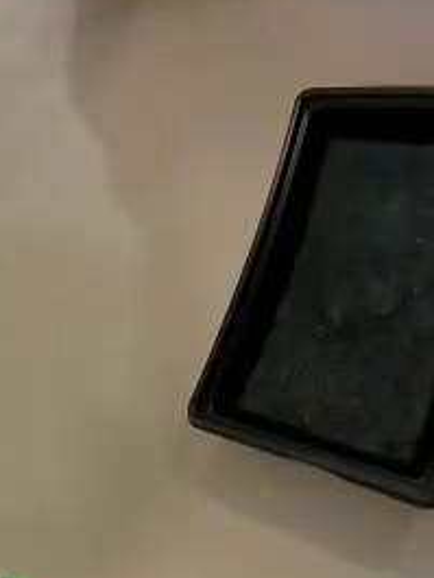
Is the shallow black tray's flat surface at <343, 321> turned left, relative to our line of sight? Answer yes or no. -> Yes.
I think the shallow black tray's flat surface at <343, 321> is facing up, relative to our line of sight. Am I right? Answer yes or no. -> Yes.
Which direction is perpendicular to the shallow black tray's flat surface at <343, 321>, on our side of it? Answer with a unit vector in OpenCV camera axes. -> (-0.48, -0.49, -0.73)
